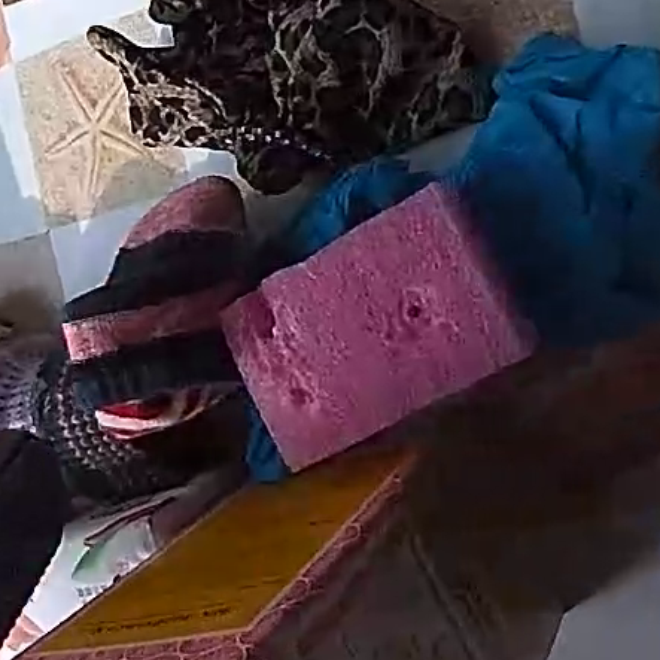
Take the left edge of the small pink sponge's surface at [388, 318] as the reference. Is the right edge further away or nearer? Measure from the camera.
Nearer
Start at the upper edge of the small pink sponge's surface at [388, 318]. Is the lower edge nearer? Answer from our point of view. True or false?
False
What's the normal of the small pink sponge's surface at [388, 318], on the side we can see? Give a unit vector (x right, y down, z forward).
(-0.34, 0.30, -0.89)
